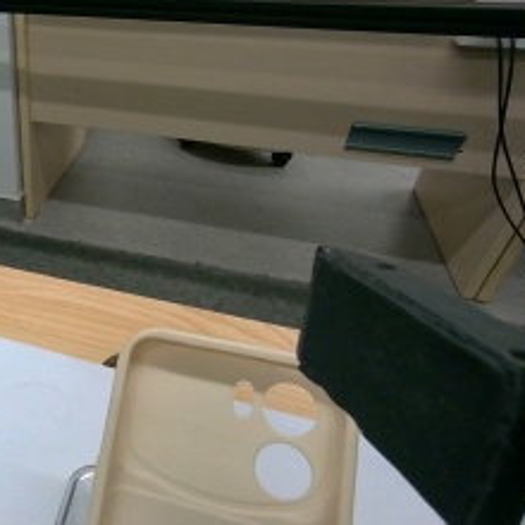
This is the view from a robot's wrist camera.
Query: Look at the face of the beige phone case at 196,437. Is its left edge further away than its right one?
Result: No.
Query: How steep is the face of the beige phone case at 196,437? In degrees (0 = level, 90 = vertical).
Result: 41 deg.
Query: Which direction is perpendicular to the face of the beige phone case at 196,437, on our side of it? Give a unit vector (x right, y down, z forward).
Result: [0.25, -0.23, -0.94]
